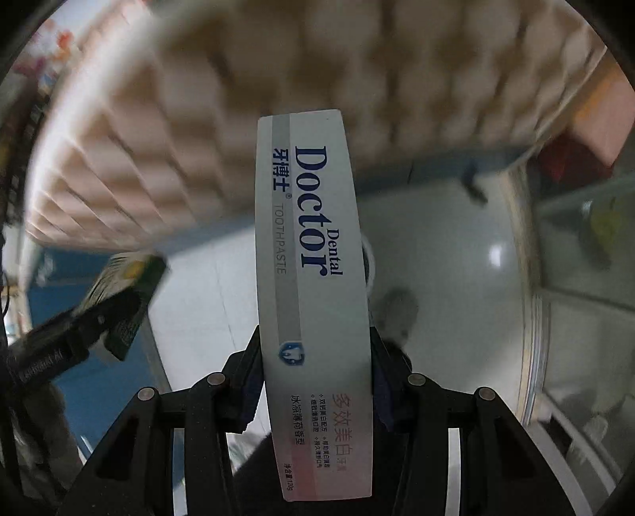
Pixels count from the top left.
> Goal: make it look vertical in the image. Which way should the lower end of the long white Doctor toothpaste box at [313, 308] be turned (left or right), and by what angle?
turn it 3 deg left
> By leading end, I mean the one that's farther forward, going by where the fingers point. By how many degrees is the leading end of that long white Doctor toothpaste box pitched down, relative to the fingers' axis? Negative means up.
-65
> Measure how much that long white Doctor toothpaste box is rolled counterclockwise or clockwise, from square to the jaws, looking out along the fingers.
4 deg counterclockwise
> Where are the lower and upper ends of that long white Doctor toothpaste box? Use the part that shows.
[325, 502] and [304, 111]
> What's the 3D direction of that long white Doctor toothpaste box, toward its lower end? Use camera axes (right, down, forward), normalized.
x=0.05, y=0.98, z=-0.21
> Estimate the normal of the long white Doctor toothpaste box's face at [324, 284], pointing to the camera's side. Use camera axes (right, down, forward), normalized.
x=0.02, y=-0.21, z=-0.98
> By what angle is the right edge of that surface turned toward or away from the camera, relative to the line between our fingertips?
1 deg away
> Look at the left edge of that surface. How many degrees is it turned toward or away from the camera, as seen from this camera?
3 deg toward
